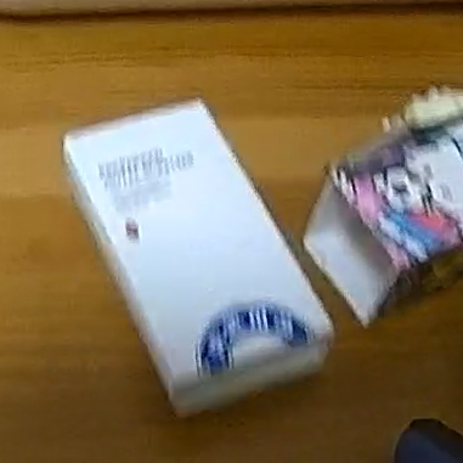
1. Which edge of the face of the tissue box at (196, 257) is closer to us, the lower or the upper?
Lower
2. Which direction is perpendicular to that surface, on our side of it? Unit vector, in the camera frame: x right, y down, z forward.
(0.11, -0.61, -0.79)
